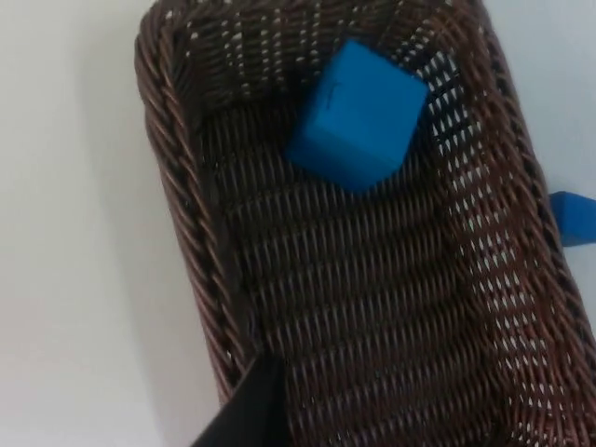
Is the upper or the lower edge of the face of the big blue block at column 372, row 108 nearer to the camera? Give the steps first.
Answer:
Normal (right, down, forward): [0.31, -0.18, -0.93]
Result: Lower.
